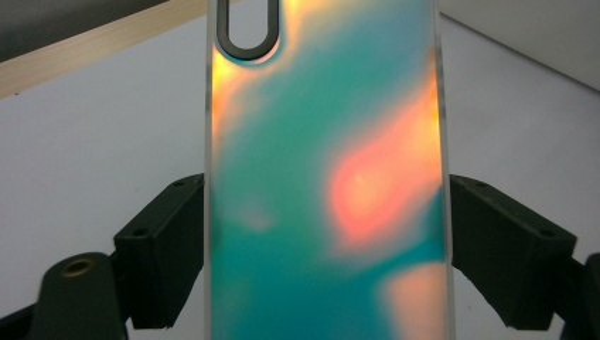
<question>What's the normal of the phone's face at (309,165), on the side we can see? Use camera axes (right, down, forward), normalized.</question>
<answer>x=0.03, y=-0.07, z=-1.00</answer>
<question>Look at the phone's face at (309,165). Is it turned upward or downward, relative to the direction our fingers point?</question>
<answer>upward</answer>
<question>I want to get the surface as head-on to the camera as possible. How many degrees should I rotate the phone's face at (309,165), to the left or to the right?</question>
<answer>turn it to the left by 3 degrees</answer>
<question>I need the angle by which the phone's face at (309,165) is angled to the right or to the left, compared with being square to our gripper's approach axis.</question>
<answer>to the right by 2 degrees</answer>
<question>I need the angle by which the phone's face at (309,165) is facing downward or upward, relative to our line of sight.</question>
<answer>upward by 5 degrees</answer>
